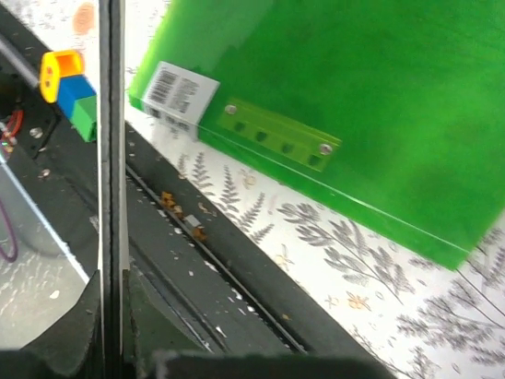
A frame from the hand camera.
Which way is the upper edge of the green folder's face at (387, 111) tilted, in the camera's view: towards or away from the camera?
away
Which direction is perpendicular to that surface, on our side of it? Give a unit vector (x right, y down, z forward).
x=-0.31, y=-0.12, z=-0.94
